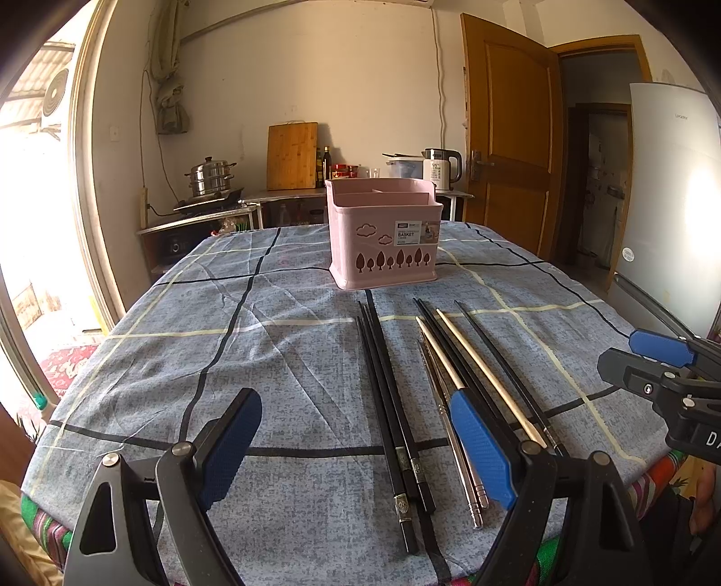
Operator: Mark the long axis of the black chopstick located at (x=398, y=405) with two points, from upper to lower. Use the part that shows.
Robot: (x=365, y=296) and (x=428, y=514)
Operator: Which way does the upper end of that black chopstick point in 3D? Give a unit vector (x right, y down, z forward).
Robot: [-0.12, -0.43, 0.89]
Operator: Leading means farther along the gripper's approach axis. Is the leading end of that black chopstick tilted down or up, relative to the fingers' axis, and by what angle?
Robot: 15 degrees up
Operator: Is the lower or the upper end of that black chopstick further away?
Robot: upper
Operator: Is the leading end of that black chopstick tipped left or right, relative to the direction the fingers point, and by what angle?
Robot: 6 degrees left
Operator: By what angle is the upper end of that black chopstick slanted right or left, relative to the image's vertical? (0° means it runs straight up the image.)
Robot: 16 degrees left
